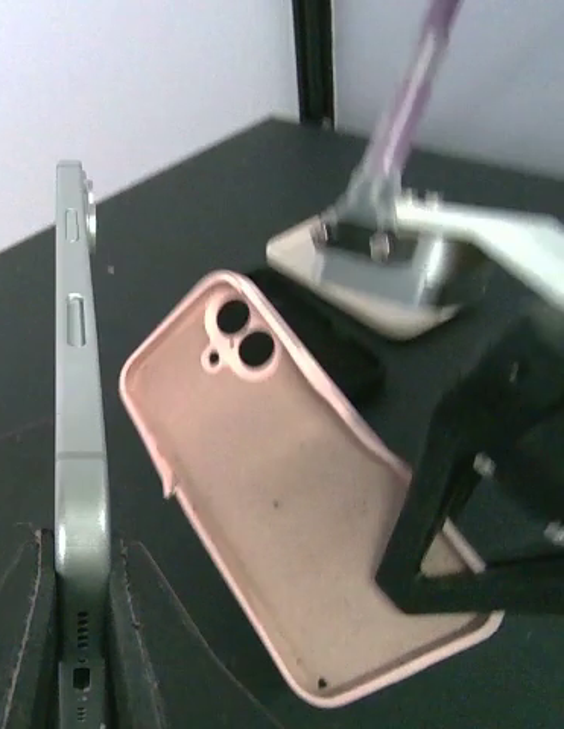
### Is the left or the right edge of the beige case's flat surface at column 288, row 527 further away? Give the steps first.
Normal (right, down, forward): [-0.49, -0.16, -0.86]
Result: left

